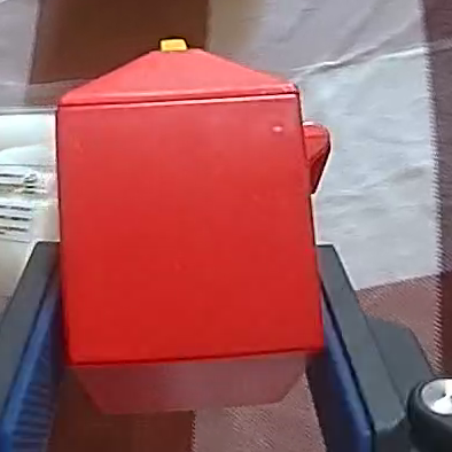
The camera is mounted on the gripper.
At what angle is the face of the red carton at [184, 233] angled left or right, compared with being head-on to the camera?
0 degrees
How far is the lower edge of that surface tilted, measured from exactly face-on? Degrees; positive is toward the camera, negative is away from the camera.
7
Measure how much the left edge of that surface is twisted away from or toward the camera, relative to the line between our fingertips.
away by 1 degree
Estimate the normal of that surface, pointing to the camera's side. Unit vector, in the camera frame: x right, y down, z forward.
(0.05, -0.13, -0.99)
